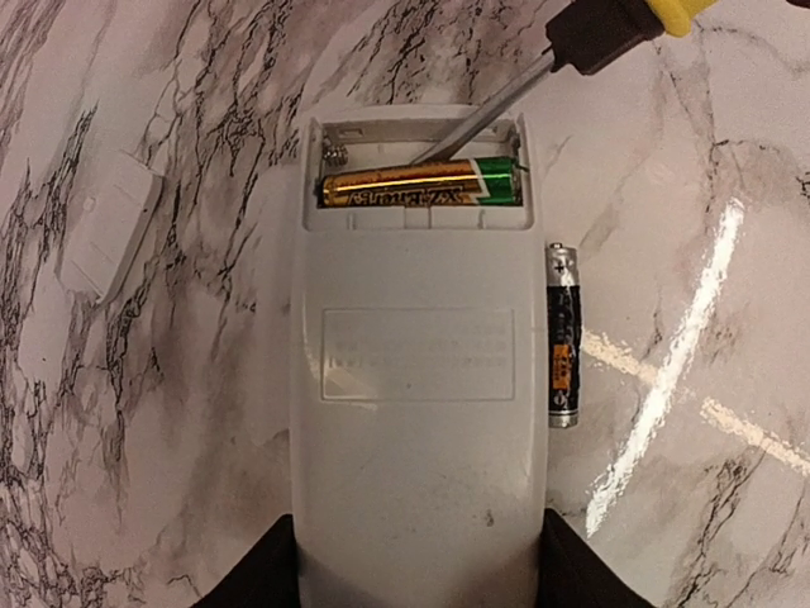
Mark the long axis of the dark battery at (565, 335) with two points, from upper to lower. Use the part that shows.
(562, 243) and (563, 427)
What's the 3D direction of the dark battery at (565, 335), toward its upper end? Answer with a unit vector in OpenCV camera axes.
[-0.02, -1.00, 0.02]
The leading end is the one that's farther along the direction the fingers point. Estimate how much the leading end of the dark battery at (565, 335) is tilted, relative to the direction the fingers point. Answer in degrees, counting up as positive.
66
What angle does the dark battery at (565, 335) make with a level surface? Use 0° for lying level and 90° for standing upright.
0°
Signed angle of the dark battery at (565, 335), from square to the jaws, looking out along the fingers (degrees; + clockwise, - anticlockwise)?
0
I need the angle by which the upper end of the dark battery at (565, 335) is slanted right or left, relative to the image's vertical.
0°
